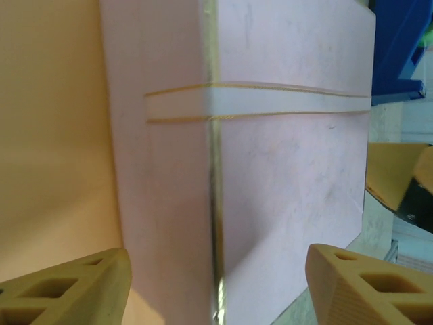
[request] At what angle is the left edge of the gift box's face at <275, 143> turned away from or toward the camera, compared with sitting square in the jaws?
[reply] 45 degrees toward the camera.
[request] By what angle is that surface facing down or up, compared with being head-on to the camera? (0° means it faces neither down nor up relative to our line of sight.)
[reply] 6 degrees down.
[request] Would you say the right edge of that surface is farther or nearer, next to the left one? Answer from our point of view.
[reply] Farther.
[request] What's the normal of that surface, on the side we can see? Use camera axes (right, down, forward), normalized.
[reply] x=0.70, y=0.11, z=-0.70
